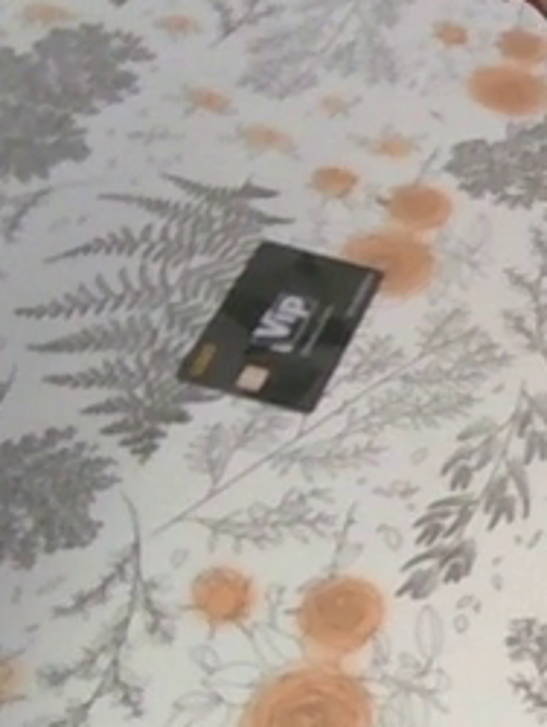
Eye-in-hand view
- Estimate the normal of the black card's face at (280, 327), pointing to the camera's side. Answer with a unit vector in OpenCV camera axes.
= (-0.03, -0.67, -0.74)
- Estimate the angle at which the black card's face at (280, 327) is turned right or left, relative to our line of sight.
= 2° left
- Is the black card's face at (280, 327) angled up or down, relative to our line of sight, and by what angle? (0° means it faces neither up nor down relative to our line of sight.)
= 44° up
